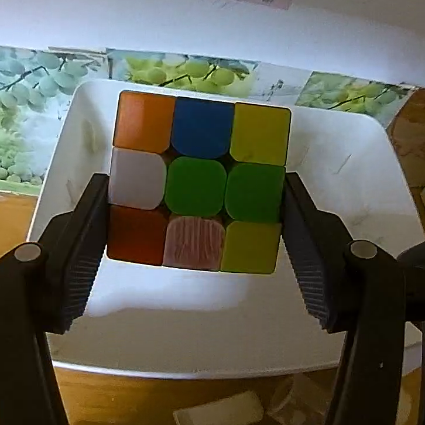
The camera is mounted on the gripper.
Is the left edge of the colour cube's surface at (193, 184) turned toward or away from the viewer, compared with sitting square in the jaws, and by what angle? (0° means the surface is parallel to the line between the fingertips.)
0°

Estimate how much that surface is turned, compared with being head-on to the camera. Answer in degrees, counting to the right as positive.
1

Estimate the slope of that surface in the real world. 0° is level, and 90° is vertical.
43°

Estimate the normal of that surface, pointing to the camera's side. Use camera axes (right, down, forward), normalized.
[0.08, 0.21, -0.97]

